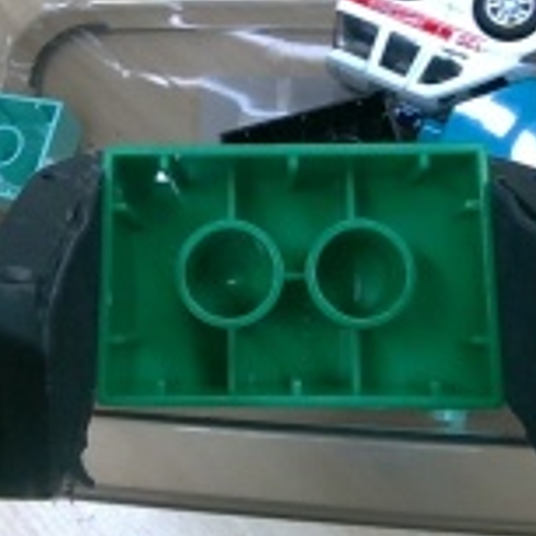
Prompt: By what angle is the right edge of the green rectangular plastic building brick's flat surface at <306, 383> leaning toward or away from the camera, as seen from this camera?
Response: 0 degrees

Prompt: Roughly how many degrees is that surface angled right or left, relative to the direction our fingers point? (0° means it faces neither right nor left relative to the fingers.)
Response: left by 7 degrees

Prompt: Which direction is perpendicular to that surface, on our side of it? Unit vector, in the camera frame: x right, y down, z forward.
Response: [-0.05, -0.05, -1.00]

